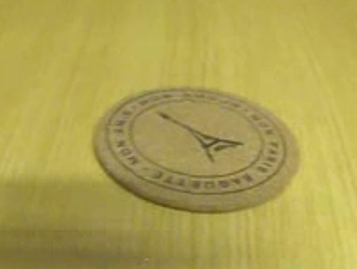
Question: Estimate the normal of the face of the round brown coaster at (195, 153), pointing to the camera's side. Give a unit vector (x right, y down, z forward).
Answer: (0.07, -0.78, -0.63)

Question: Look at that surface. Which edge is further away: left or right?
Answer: the right edge

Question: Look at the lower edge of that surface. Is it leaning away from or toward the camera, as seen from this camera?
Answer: toward the camera

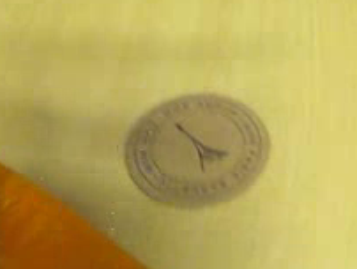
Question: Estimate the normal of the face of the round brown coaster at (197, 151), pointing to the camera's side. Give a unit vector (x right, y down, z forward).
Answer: (0.04, -0.42, -0.90)

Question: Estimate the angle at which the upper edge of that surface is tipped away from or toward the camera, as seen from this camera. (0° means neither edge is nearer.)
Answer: 23° away from the camera

